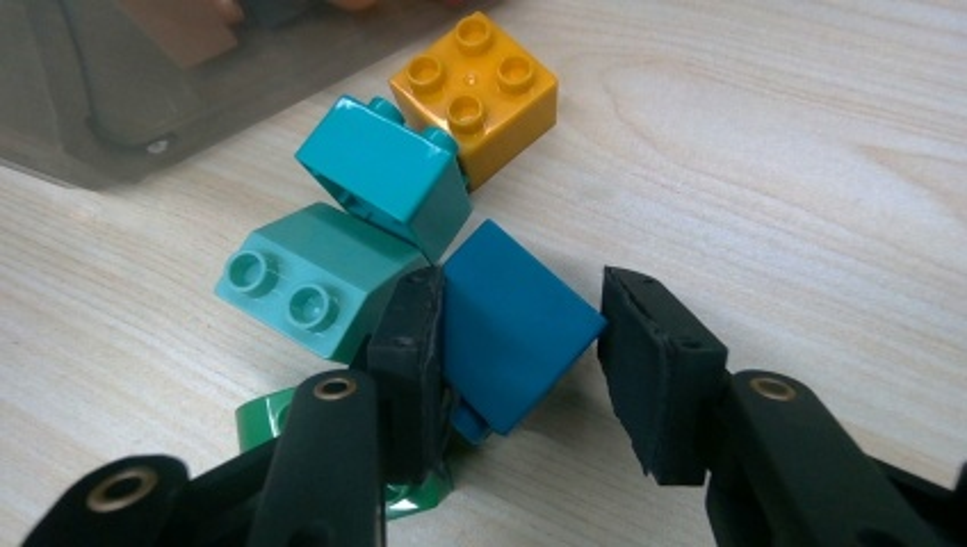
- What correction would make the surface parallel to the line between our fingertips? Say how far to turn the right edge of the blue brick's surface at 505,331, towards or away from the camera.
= turn it 7 deg away from the camera
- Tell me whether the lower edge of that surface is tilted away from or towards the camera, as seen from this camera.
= towards the camera
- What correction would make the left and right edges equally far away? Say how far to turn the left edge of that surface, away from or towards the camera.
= turn it 4 deg towards the camera
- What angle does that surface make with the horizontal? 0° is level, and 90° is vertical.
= 1 deg
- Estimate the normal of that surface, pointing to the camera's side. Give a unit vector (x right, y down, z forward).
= (-0.11, -0.27, -0.96)
